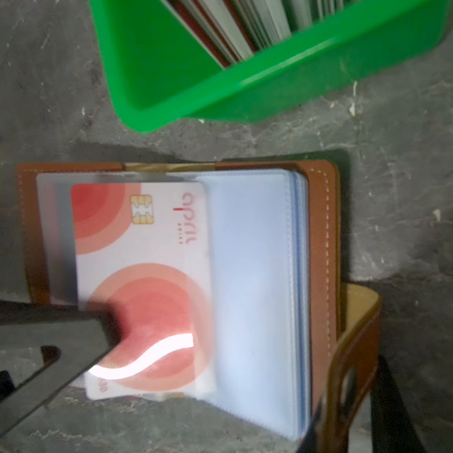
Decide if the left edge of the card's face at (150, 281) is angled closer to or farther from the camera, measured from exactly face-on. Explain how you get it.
Normal (right, down, forward): (-0.57, 0.13, -0.81)
Result: farther from the camera

